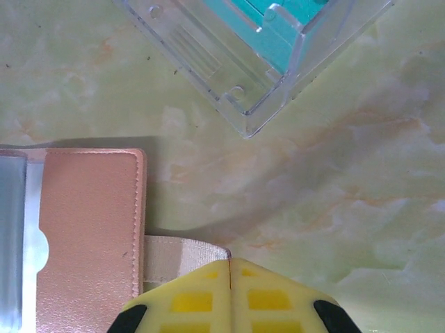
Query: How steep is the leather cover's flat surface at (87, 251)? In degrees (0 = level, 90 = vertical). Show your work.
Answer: Normal (right, down, forward): [-0.21, -0.06, -0.97]
Up: [-0.23, -0.04, -0.97]
Result: 2°
